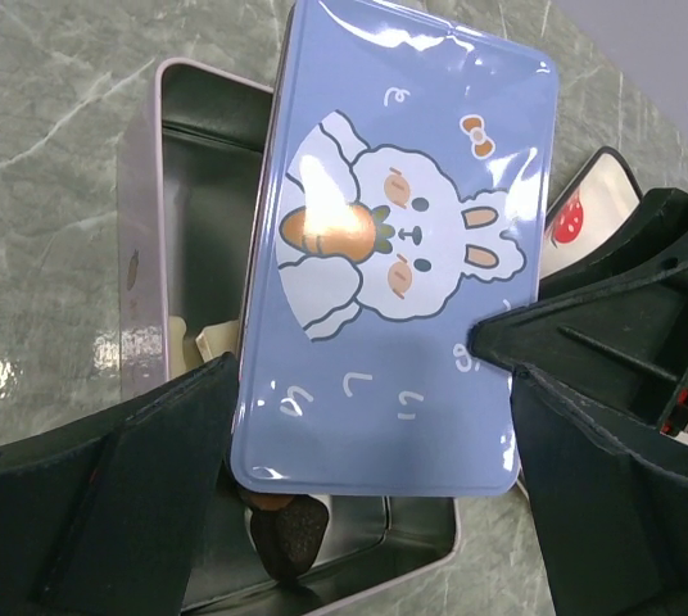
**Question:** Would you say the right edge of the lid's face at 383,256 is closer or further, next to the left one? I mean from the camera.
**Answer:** Further

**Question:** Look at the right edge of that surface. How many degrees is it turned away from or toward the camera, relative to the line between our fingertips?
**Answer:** Away by 19°

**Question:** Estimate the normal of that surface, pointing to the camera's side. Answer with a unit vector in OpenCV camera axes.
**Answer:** [0.22, -0.06, -0.97]

